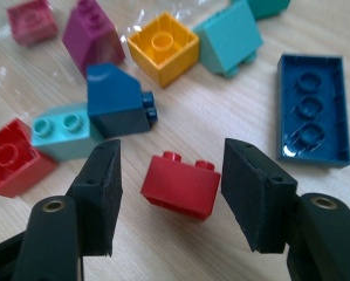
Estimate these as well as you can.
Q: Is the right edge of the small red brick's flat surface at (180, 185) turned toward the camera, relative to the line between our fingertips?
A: Yep.
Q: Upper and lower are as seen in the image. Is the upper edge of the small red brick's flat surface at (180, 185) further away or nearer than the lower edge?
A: Further away.
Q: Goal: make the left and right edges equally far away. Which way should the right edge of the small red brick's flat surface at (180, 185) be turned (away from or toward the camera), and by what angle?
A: Turn it away from the camera by 1 deg.
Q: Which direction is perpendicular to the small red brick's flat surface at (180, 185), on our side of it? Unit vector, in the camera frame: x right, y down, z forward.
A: [-0.05, -0.40, -0.92]
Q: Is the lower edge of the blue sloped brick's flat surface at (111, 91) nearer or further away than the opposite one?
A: Nearer.
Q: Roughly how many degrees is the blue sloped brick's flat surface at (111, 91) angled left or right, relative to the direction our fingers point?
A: Left by 8 deg.
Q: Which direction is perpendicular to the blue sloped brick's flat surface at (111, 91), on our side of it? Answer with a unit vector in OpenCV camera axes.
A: [-0.02, -0.32, -0.95]
